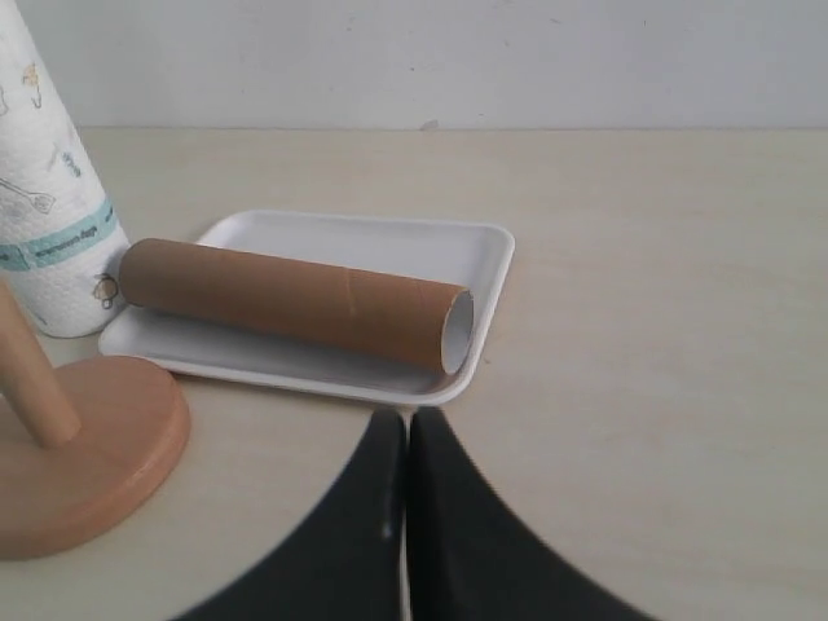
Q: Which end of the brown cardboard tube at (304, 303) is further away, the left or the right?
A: The left end
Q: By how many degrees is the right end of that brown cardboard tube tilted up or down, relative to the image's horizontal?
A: Down by 11°
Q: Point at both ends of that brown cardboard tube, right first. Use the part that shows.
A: (471, 336) and (119, 268)
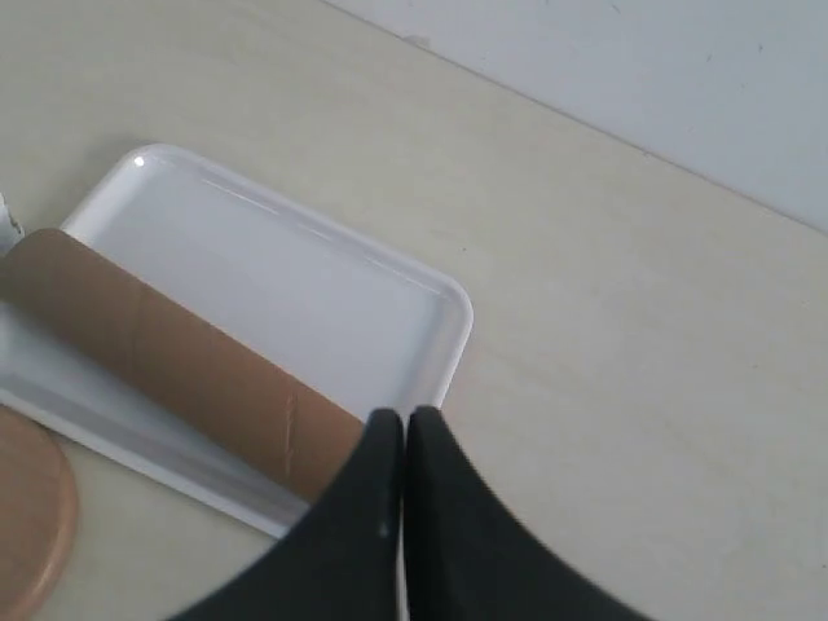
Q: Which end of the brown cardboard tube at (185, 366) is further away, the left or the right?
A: The left end
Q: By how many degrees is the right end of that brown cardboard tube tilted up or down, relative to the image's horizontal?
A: Down by 34°
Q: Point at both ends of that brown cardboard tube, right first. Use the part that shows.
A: (338, 470) and (12, 248)
